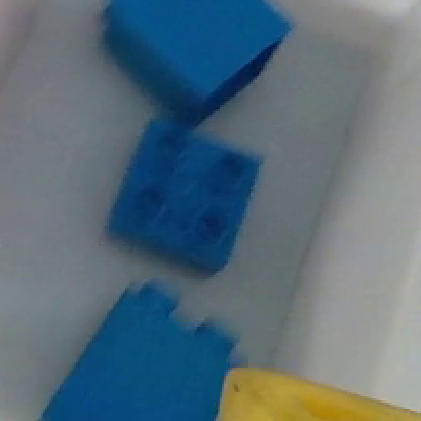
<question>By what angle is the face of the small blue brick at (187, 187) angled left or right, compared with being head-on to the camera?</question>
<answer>7 deg right.</answer>
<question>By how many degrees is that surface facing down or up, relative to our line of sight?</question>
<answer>16 deg up.</answer>
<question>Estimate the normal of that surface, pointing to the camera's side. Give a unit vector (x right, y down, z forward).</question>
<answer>x=0.14, y=-0.24, z=-0.96</answer>
